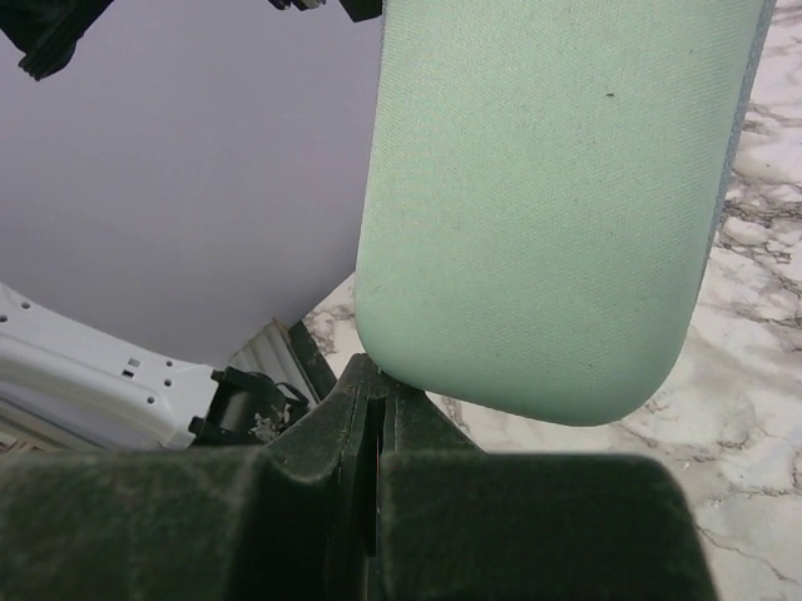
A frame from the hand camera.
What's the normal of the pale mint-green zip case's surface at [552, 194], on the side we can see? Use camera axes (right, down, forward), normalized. x=-0.25, y=0.13, z=-0.96
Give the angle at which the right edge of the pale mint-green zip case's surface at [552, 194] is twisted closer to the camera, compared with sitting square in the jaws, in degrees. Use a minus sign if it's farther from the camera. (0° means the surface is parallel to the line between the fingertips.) 14
